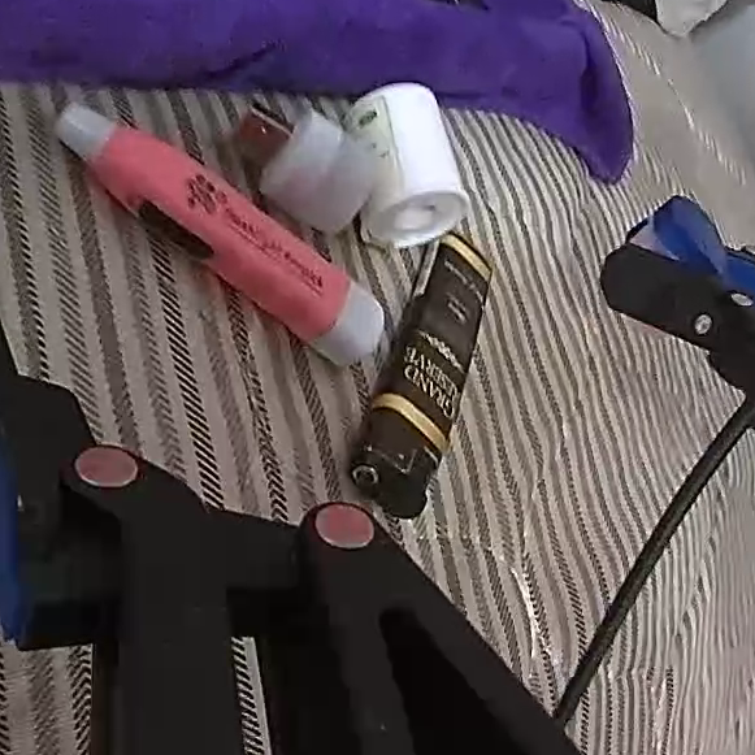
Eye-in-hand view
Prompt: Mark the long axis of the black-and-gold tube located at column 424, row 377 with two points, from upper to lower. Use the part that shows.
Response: column 462, row 234 and column 372, row 517

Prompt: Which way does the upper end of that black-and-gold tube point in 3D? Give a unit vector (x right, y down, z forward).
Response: (0.27, -0.75, 0.60)

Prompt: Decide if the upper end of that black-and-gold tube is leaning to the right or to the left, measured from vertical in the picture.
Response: to the right

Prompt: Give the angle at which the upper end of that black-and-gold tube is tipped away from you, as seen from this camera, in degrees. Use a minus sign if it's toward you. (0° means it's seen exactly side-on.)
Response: 39

